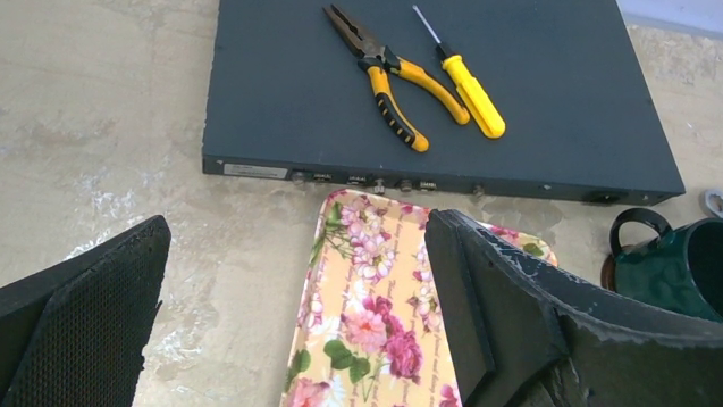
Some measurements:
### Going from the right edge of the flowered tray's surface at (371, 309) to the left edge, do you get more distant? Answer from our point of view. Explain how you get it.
Normal (right, down, forward): x=0.26, y=-0.34, z=-0.90
Result: no

